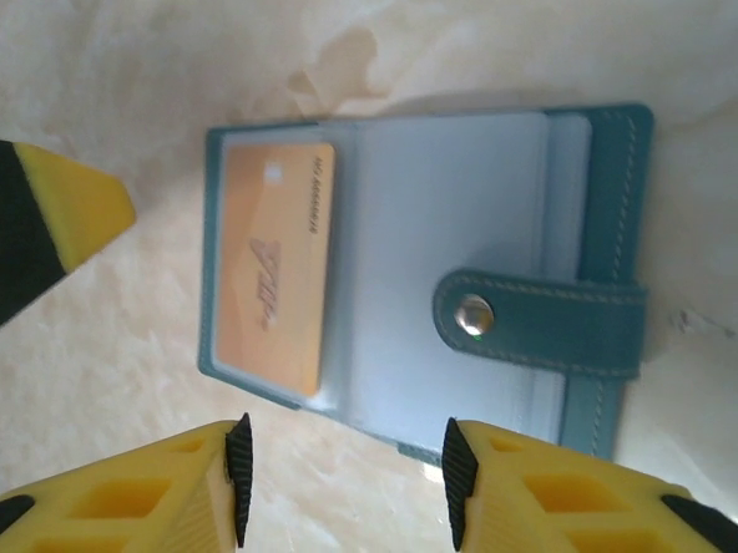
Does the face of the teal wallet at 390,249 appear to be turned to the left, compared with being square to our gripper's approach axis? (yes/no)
yes
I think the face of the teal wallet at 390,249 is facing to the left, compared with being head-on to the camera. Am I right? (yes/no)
yes
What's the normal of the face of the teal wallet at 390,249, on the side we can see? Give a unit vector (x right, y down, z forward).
x=-0.53, y=0.10, z=-0.84
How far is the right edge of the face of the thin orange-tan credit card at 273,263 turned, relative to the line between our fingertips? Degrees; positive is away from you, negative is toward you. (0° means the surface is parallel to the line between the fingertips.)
-37
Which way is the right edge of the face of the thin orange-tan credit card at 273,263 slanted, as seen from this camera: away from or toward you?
toward me
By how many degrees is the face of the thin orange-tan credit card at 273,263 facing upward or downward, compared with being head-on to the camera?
downward by 4°
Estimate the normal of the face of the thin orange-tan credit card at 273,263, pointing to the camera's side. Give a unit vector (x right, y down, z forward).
x=-0.56, y=0.07, z=-0.83
